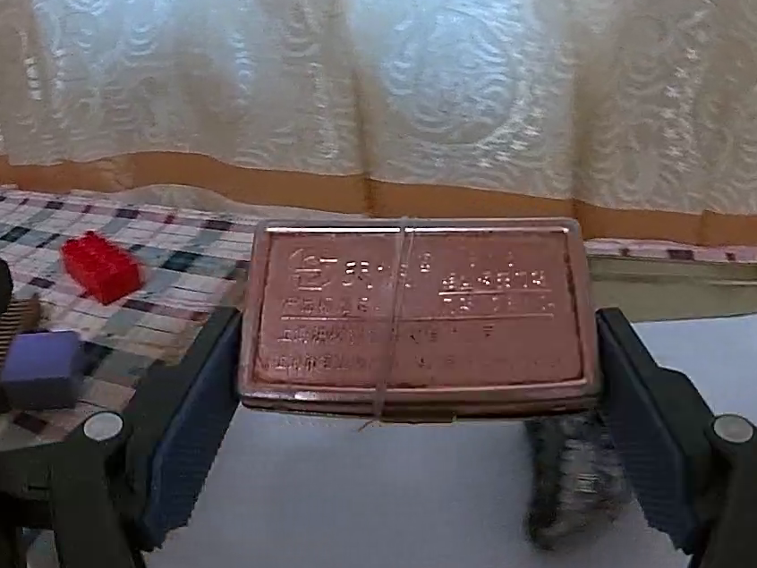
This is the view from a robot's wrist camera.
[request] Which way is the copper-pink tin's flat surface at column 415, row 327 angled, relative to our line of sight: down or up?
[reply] Up.
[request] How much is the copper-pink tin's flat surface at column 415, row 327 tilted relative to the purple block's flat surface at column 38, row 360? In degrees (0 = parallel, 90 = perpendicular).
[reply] 30°.
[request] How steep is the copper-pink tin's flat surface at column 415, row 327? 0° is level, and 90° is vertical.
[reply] 29°.
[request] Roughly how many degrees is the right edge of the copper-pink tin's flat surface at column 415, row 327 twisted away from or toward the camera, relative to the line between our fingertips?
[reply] 4° toward the camera.
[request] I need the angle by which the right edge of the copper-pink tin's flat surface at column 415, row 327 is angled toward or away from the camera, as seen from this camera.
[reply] 4° toward the camera.
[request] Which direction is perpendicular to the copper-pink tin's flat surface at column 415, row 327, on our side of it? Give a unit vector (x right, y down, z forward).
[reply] (-0.12, -0.46, -0.88)
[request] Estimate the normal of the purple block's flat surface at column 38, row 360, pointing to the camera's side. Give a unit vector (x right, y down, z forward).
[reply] (0.02, -0.83, -0.56)
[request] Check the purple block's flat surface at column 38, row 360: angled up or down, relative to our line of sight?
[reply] Up.
